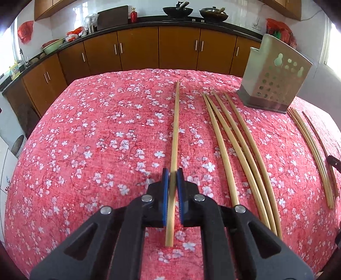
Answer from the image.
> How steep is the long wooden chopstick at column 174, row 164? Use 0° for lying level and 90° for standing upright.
1°
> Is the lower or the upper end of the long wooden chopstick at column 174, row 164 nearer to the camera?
the lower end
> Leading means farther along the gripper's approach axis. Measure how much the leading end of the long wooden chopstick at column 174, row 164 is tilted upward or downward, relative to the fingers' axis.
36° upward
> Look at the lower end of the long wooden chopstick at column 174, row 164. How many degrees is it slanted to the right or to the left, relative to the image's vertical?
3° to the left
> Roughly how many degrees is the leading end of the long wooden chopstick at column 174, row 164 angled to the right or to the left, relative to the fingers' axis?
4° to the right
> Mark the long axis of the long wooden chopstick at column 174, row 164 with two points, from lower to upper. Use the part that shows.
column 169, row 246 and column 178, row 80
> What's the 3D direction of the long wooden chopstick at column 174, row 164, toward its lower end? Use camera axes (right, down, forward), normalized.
[-0.06, 0.77, -0.63]
